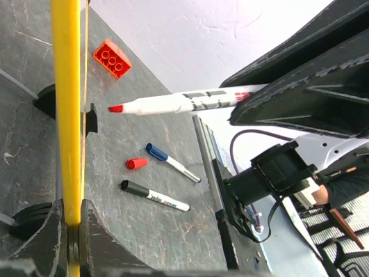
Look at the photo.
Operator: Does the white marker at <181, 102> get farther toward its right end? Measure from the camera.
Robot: Yep
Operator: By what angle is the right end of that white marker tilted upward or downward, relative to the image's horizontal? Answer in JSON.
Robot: {"direction": "up", "degrees": 7}
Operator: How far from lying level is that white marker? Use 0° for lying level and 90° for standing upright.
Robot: 38°
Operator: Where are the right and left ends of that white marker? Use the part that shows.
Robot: <265, 92> and <108, 111>
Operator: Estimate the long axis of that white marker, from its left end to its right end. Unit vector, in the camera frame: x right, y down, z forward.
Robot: (0.85, -0.12, 0.51)
